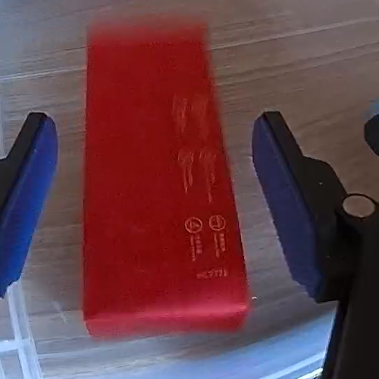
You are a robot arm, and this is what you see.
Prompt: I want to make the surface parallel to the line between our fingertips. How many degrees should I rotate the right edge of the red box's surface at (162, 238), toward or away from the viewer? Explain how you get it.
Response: Normal (right, down, forward): [0.14, -0.44, -0.89]
Line between the fingertips: [1.00, -0.02, 0.09]
Result: Turn it 4 degrees toward the viewer

